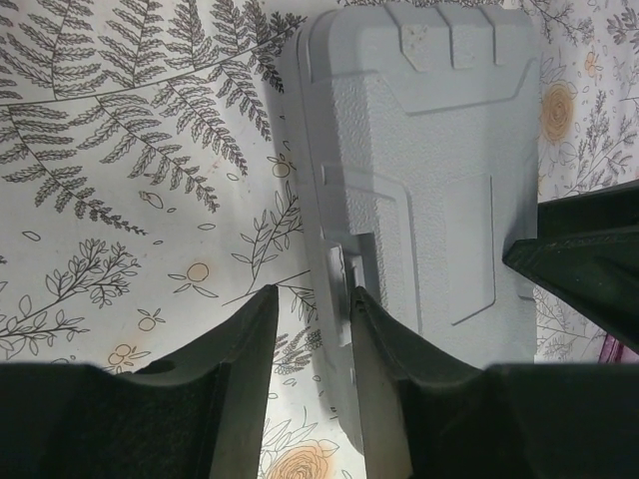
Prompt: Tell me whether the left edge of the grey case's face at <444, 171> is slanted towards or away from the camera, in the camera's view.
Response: towards

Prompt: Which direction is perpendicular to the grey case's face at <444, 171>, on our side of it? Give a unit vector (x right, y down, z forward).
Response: [0.51, 0.16, -0.85]

